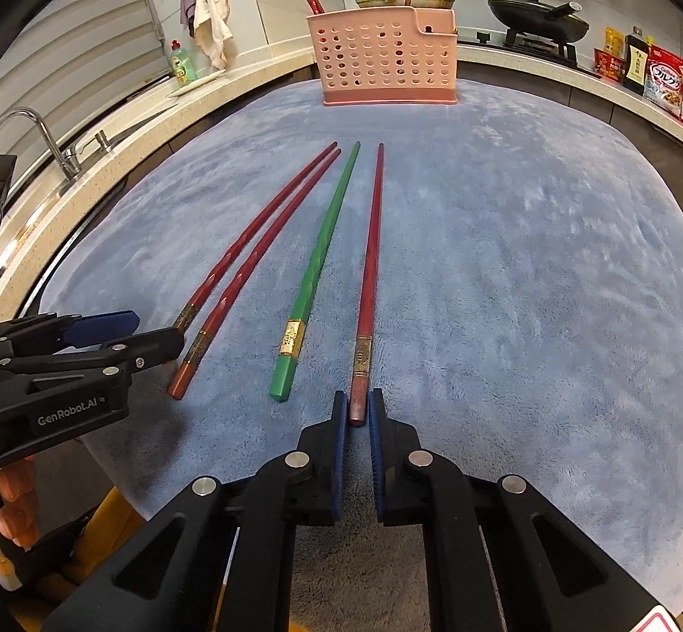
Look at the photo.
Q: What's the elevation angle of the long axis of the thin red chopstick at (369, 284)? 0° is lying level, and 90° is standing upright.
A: 1 deg
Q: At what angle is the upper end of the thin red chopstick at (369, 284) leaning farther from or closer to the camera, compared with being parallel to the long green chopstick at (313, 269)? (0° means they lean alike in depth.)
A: 0 deg
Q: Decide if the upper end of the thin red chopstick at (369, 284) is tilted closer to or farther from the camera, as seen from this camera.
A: farther
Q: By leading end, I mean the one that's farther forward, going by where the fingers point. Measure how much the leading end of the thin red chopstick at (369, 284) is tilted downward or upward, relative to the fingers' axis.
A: up by 44 deg
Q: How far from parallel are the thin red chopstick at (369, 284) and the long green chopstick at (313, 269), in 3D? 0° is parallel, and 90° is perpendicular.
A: 3 deg
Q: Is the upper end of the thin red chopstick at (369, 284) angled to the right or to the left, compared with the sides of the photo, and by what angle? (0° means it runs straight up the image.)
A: right by 5 deg
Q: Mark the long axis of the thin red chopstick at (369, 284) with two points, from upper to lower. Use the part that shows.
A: (381, 143) and (356, 425)
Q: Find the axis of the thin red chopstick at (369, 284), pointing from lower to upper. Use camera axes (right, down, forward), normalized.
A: [0.12, -0.83, 0.54]
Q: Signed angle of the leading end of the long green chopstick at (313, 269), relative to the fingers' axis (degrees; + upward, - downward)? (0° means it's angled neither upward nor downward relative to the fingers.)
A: 44
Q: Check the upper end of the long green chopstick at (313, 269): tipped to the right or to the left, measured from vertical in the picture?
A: right
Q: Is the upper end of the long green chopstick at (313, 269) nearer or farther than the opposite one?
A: farther
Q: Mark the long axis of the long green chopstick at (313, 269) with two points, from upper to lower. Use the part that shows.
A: (358, 142) and (277, 401)
